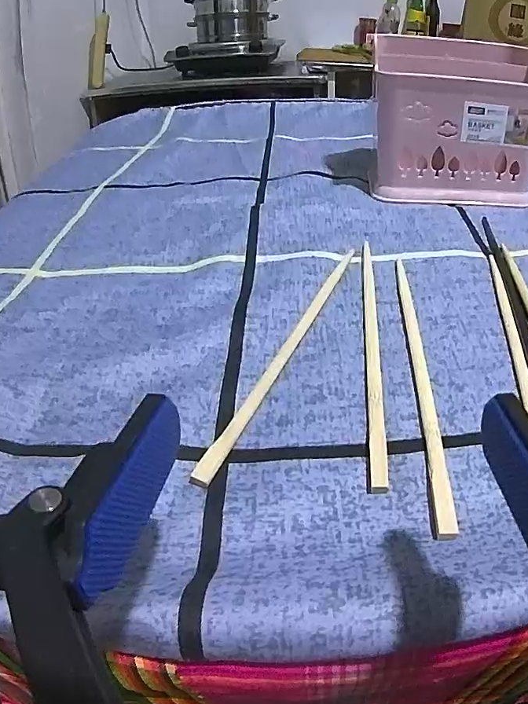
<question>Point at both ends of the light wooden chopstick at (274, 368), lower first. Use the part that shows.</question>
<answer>(197, 485) and (352, 250)</answer>
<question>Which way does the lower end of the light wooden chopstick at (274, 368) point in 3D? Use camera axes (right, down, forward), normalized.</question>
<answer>[-0.43, 0.60, -0.68]</answer>
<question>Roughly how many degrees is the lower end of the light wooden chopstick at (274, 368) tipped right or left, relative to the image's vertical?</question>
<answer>Left by 33 degrees.</answer>
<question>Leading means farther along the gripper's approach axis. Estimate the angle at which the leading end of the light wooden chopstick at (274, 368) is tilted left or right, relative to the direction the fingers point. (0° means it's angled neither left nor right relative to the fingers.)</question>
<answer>Right by 20 degrees.</answer>
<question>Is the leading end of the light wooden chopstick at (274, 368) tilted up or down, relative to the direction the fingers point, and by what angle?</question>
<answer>Up by 15 degrees.</answer>
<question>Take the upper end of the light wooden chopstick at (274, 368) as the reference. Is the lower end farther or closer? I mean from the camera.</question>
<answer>Closer.</answer>
